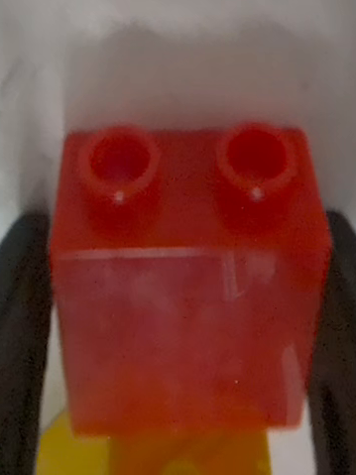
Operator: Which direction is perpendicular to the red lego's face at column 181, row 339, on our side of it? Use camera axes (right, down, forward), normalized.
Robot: (0.02, 0.78, -0.63)
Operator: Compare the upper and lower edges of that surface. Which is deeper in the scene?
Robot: The lower edge
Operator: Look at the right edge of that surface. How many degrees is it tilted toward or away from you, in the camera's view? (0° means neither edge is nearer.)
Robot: 2° away from me
